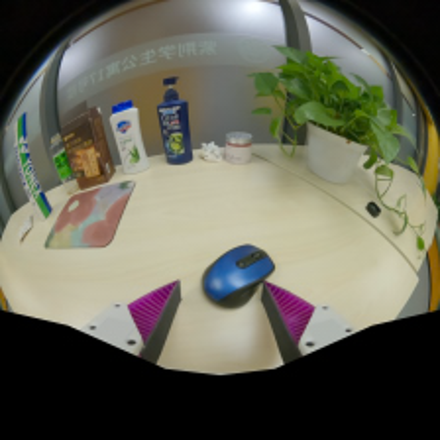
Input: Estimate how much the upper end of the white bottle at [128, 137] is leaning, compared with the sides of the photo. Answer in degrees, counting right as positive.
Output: -13
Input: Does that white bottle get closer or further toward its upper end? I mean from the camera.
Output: Closer.
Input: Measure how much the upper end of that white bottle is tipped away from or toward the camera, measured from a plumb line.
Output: Away from the camera by 2 deg.
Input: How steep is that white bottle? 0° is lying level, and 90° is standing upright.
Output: 88 deg.
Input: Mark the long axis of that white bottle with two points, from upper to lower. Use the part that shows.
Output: [121, 102] and [137, 172]
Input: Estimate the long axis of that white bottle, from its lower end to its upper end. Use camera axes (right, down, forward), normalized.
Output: [-0.04, -0.72, -0.69]
